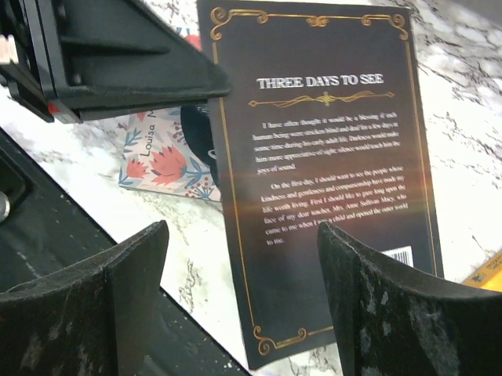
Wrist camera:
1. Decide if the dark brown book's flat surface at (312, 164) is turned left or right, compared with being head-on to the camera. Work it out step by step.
Normal (right, down, forward): x=0.24, y=-0.03, z=-0.97
Result: Right
